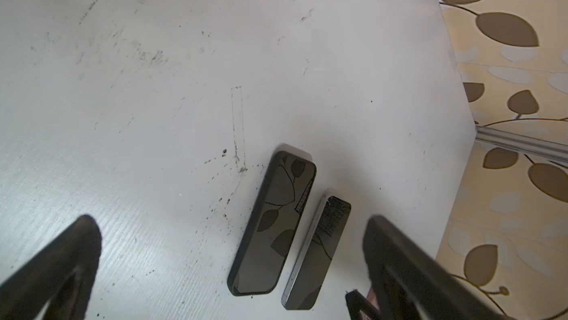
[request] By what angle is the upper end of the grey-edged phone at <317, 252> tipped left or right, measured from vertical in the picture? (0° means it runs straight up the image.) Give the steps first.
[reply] Ends: upper <339, 197>; lower <292, 314>
Result: 22° right
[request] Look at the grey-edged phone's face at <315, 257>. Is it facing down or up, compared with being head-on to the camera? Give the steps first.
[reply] Normal (right, down, forward): (0.67, 0.35, -0.66)
Result: down
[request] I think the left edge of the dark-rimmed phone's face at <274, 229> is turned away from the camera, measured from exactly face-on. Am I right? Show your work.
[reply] Normal (right, down, forward): (0.69, 0.34, -0.64)
Result: no
